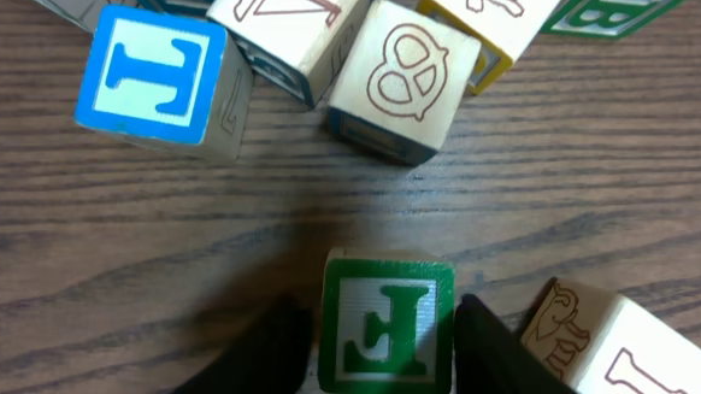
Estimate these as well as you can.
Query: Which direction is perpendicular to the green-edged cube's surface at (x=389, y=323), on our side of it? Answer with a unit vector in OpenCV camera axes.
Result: [-0.03, -0.09, -1.00]
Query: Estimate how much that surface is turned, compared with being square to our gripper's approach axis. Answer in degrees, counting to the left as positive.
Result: -1
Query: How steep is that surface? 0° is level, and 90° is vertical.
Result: 4 degrees
